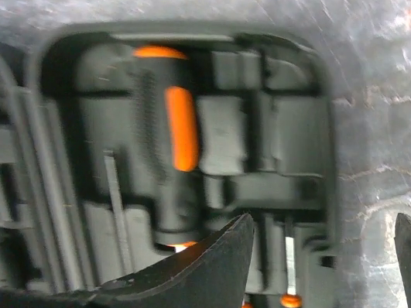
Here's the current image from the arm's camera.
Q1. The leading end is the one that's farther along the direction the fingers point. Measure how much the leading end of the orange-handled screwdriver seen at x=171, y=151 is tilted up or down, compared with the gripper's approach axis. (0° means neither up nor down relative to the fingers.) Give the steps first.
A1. Ends: upper x=159, y=46; lower x=182, y=249
Axis, lower to upper (right, down, forward): x=-0.06, y=-0.98, z=-0.18
Fingers: x=0.23, y=-0.72, z=0.66
Result: up by 55 degrees

